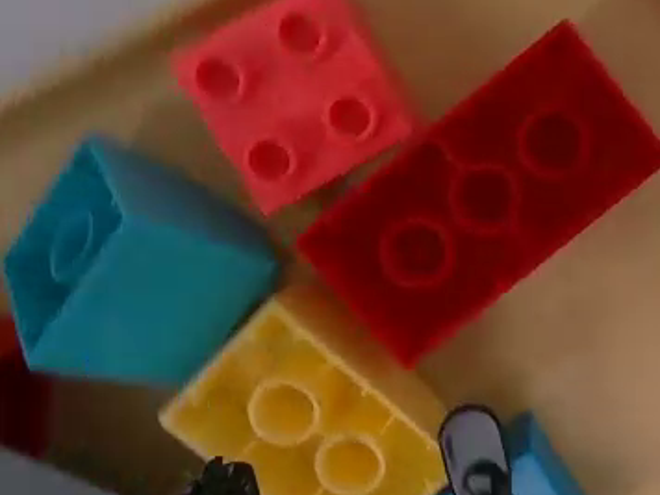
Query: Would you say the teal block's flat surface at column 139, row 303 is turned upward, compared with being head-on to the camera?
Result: No.
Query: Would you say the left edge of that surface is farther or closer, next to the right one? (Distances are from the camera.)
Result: Closer.
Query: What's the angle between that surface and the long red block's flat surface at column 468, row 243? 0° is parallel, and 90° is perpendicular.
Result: 45°.
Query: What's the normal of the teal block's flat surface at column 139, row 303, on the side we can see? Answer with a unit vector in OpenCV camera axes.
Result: x=0.31, y=0.61, z=-0.73
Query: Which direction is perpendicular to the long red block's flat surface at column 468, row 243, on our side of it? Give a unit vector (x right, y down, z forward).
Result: x=-0.28, y=0.16, z=-0.94
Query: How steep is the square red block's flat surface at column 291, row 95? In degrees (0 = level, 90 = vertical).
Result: 0°.
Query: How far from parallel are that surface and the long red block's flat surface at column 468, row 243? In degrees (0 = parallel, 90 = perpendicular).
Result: 2°.
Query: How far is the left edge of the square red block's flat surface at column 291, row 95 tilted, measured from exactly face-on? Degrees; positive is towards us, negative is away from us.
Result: -18
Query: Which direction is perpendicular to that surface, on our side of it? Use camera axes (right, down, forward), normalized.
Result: x=-0.27, y=0.18, z=-0.95
